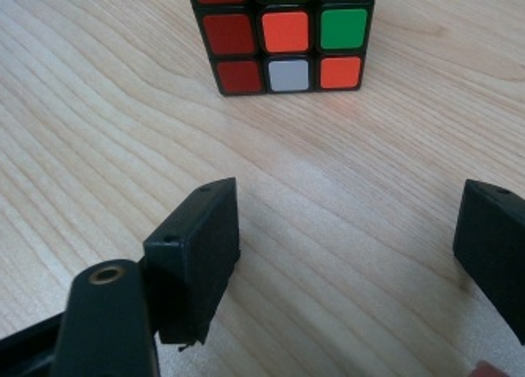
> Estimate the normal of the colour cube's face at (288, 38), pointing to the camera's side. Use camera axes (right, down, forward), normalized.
x=-0.01, y=0.84, z=-0.55
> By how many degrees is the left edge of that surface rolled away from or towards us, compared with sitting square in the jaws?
4 degrees towards us.
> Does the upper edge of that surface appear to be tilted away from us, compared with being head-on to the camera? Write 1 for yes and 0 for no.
0
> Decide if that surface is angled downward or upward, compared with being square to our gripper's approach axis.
Downward.
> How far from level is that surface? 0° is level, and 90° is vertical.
86 degrees.
